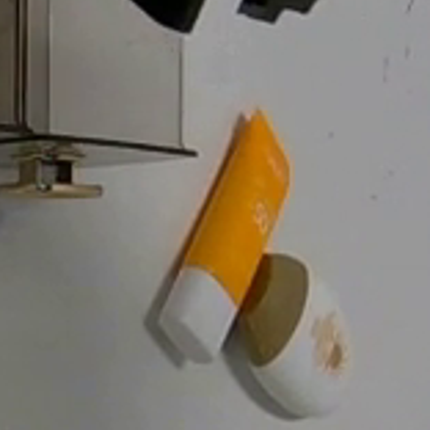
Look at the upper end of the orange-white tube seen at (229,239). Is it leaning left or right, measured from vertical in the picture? Right.
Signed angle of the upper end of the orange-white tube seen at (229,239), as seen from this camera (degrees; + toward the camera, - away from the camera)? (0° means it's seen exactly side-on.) -35
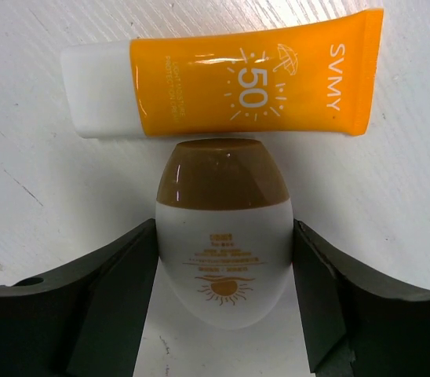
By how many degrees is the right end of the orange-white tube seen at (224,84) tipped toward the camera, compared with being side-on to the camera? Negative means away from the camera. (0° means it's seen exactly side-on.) 0
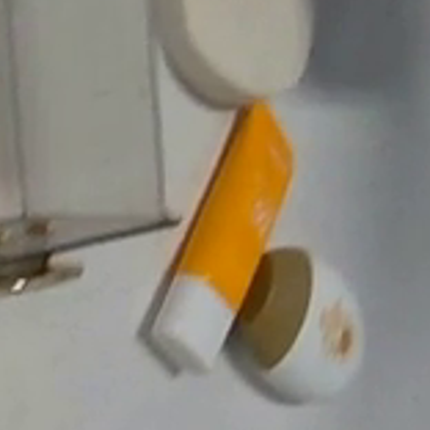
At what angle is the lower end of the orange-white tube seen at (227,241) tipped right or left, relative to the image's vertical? 21 degrees left.
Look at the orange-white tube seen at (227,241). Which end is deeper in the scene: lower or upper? Upper.
